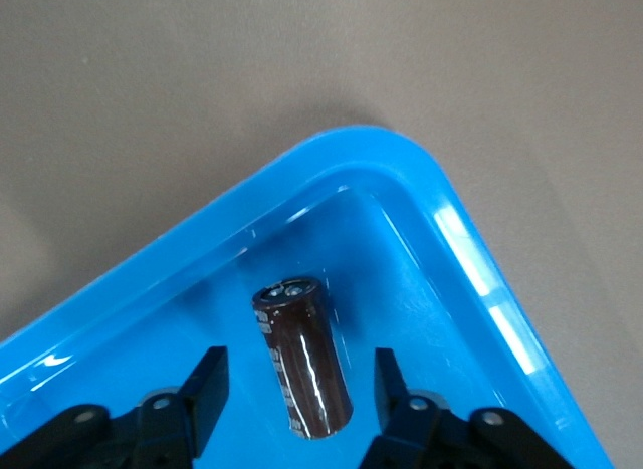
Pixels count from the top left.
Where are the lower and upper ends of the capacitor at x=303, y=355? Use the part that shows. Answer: x=322, y=438 and x=285, y=279
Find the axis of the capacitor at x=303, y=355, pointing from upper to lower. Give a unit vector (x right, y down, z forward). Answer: x=0.20, y=0.96, z=0.17
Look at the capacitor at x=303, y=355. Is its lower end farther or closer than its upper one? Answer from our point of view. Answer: farther
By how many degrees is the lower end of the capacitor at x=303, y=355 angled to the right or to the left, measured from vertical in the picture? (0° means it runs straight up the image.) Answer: 13 degrees right
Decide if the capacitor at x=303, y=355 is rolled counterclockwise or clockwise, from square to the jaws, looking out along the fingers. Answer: CCW
